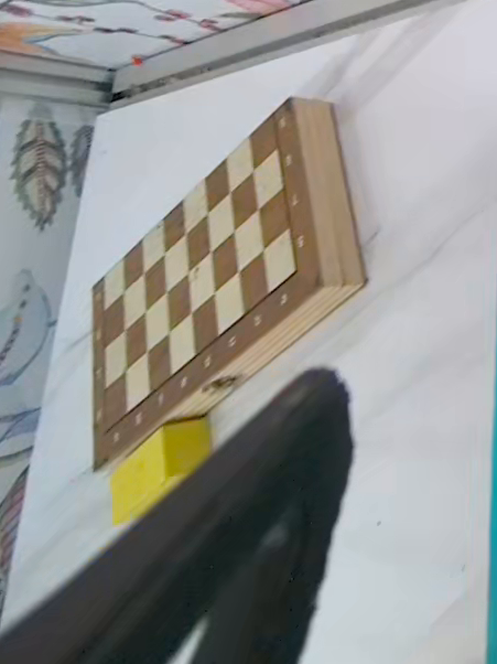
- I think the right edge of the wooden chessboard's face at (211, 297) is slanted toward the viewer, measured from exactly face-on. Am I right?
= yep
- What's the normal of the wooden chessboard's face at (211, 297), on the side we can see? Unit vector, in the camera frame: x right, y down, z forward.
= x=-0.85, y=0.01, z=-0.52
